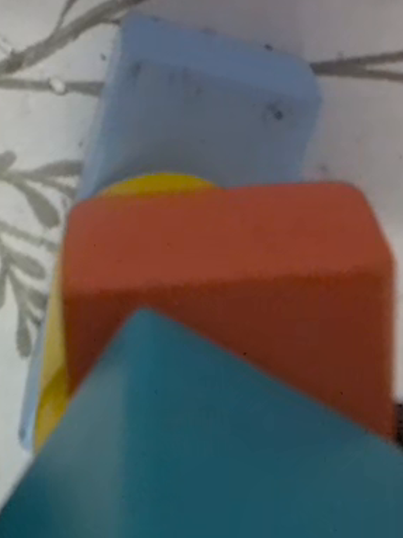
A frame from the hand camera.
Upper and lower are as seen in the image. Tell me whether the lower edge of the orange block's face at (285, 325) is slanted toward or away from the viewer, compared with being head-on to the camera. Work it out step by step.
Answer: Normal (right, down, forward): x=0.06, y=0.44, z=-0.90
Result: Away from the viewer
